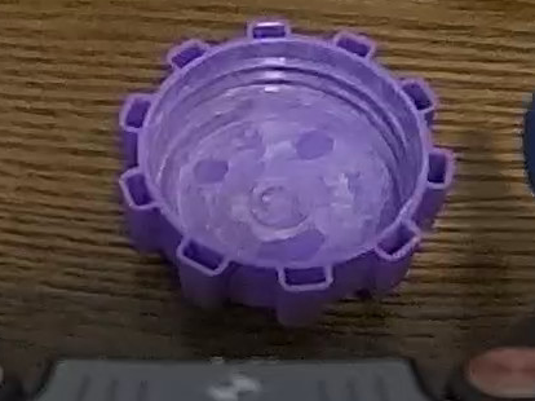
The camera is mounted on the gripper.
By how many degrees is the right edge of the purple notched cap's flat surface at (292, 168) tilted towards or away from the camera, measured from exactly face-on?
Away from the camera by 7 degrees
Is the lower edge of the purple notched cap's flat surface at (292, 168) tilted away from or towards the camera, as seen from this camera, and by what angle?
Towards the camera by 32 degrees
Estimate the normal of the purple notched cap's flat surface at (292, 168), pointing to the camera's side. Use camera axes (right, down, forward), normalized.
(0.08, -0.49, -0.87)
